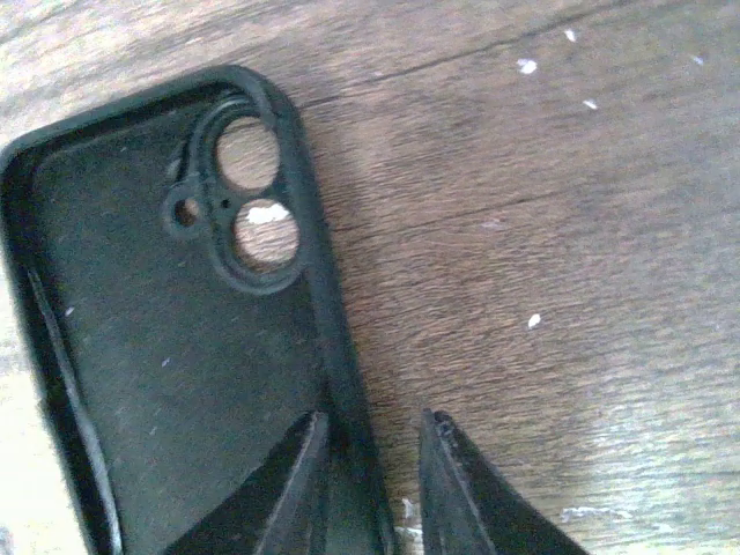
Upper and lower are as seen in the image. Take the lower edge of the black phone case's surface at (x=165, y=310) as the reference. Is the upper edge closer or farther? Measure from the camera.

Closer.

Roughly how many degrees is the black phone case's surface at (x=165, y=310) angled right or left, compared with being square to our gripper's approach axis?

11 degrees left.

